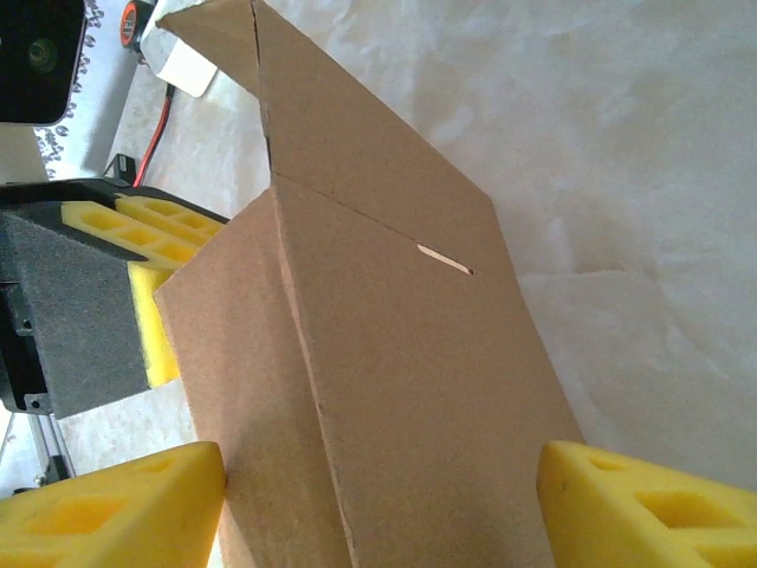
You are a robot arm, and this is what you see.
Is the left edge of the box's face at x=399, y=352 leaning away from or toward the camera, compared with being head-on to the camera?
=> toward
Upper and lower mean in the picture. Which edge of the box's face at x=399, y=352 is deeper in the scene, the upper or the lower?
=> upper
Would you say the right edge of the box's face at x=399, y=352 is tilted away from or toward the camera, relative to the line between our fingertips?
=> away
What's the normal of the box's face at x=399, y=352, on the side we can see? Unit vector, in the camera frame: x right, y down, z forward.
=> (0.78, -0.39, -0.49)
